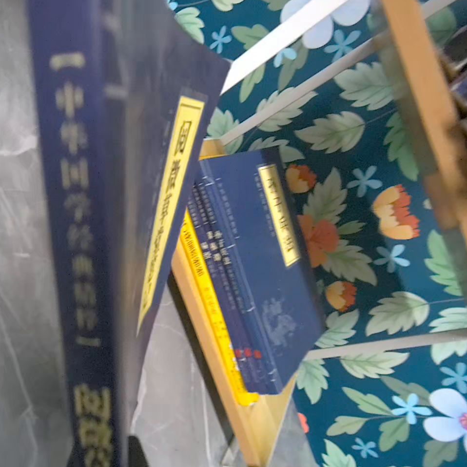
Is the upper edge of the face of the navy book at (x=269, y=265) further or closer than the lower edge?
Further
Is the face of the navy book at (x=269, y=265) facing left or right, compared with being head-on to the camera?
Right
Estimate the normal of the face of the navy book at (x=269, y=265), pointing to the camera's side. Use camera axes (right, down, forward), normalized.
[0.83, -0.24, -0.50]
